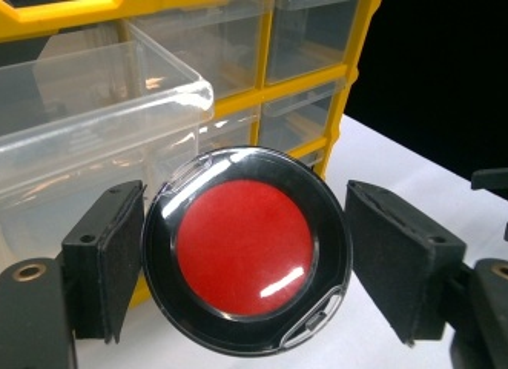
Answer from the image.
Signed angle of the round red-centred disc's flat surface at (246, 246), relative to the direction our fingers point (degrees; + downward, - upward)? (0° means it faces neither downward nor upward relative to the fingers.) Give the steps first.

Normal (right, down, forward): x=0.13, y=-0.31, z=-0.94
Fingers: x=-0.13, y=-0.30, z=0.95
Result: -35

